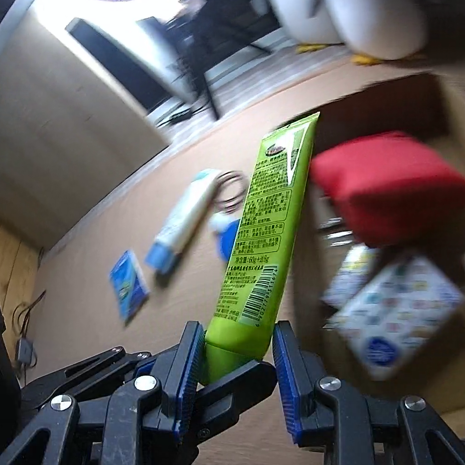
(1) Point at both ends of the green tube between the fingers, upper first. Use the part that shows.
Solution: <297, 106> and <225, 390>
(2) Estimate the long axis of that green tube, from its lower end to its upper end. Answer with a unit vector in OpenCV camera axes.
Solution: [0.26, -0.91, 0.33]
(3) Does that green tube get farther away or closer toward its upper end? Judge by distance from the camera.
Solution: Farther away
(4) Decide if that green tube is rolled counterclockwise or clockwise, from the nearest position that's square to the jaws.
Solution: Clockwise
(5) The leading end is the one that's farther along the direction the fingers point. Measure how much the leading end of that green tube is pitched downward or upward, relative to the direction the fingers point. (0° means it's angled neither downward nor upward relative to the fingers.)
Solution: Upward by 60 degrees
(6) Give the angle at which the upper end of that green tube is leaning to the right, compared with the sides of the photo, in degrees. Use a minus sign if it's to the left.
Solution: 14
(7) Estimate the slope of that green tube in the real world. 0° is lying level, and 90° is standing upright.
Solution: 1 degree
